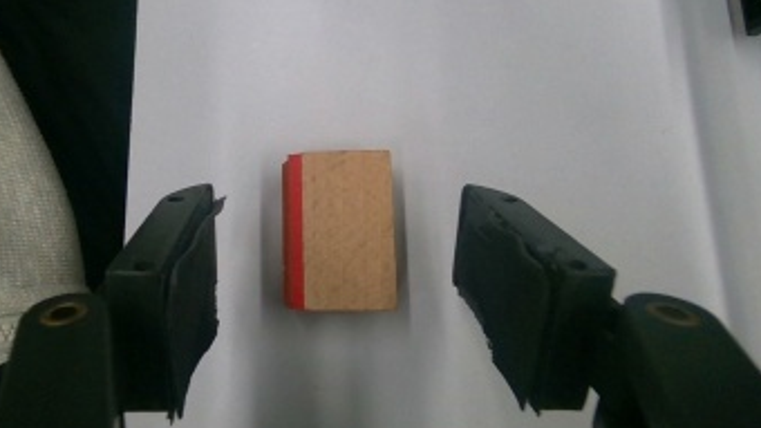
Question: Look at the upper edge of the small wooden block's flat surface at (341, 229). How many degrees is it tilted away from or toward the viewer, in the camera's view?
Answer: Away from the viewer by 4°.

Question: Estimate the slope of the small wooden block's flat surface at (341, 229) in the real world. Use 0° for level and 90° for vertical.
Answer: 1°.

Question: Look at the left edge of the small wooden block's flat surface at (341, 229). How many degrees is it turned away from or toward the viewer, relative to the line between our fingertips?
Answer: Away from the viewer by 6°.

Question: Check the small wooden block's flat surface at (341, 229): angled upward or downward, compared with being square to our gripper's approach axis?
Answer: Upward.

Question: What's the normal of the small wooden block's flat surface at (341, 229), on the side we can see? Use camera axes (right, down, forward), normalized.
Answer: (0.07, -0.10, -0.99)

